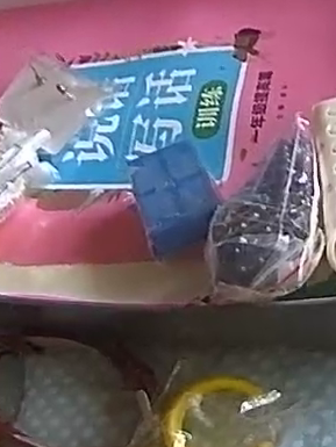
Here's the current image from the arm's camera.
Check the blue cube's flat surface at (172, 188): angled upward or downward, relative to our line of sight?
Up.
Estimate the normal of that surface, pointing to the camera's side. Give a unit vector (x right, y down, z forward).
[-0.28, -0.59, -0.76]
